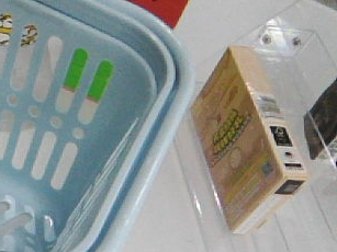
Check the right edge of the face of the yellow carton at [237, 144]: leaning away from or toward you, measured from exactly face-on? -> Toward me.
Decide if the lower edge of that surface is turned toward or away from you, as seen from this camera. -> Toward me.
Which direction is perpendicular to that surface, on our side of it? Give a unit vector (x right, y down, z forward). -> [-0.89, -0.10, -0.45]
